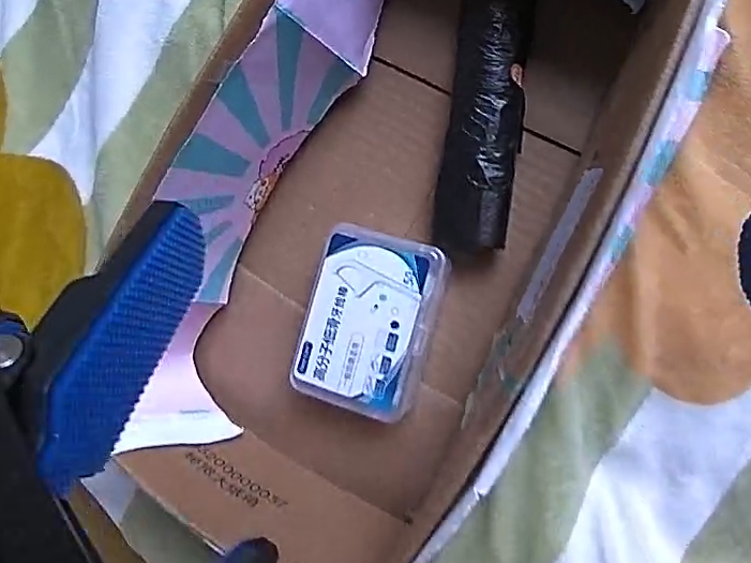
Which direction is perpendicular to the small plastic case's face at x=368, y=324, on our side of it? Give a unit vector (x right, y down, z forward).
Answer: (-0.28, -0.02, -0.96)
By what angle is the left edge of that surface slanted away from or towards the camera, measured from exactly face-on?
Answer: Away by 17 deg
